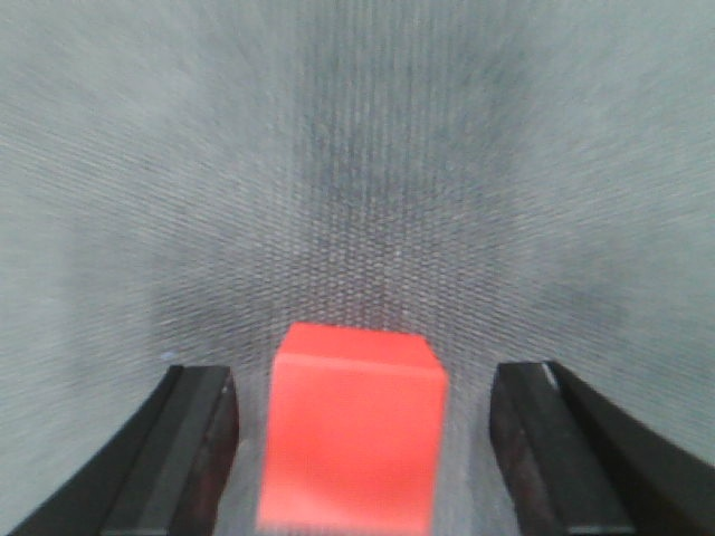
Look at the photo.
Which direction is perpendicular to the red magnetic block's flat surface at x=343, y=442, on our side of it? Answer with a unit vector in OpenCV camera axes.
(-0.01, 0.04, -1.00)
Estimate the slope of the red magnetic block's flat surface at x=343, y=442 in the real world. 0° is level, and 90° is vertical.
2°.
